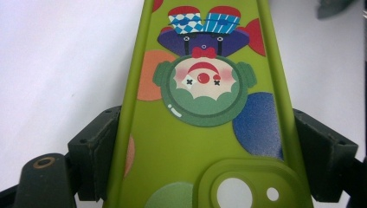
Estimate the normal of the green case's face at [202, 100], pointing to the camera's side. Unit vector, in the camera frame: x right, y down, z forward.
(-0.05, -0.42, -0.91)

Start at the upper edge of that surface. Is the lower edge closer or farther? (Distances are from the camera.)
Closer

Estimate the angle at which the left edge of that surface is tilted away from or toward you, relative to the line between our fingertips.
3° away

